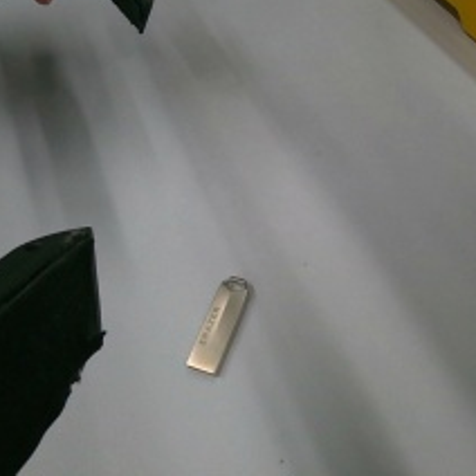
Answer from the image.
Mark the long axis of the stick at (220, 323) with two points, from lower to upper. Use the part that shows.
(200, 372) and (240, 277)
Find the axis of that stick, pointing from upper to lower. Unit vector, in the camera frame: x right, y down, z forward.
x=-0.37, y=0.83, z=-0.43
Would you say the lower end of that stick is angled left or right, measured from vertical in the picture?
left
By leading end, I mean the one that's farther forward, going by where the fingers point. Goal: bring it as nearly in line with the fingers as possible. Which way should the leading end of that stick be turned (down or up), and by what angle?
turn it 39° down
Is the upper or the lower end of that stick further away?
the upper end
